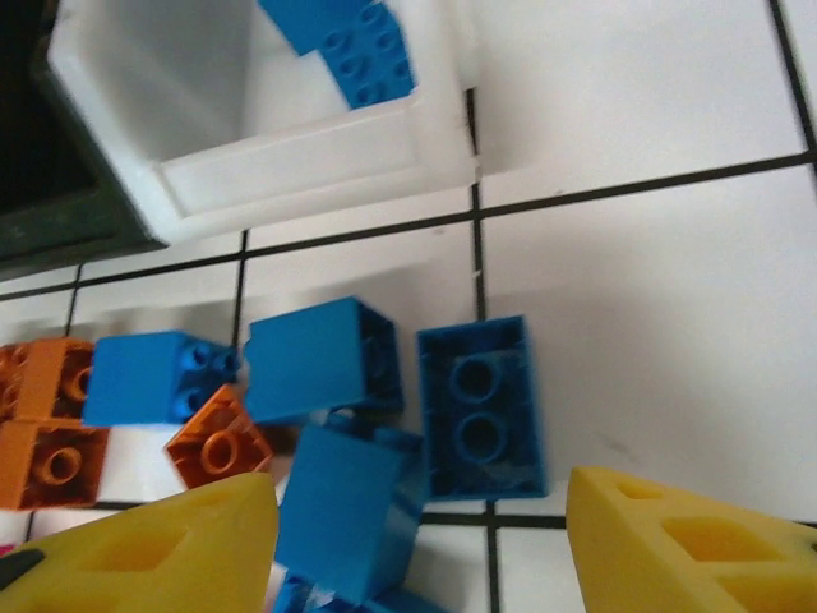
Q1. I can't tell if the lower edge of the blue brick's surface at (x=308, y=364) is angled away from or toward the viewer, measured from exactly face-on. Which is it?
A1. toward the viewer

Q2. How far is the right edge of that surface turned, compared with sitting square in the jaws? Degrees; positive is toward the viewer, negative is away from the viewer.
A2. 20

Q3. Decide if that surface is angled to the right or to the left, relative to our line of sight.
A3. to the left

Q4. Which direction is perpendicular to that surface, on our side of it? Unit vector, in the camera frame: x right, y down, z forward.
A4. [-0.36, -0.28, -0.89]

